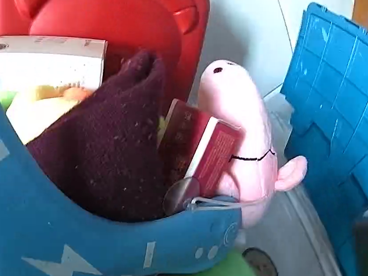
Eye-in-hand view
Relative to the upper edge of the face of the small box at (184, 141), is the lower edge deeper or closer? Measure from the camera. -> Closer
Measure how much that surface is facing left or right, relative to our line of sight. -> 16° left
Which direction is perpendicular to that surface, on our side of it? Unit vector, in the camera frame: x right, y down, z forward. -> [-0.26, -0.39, -0.88]
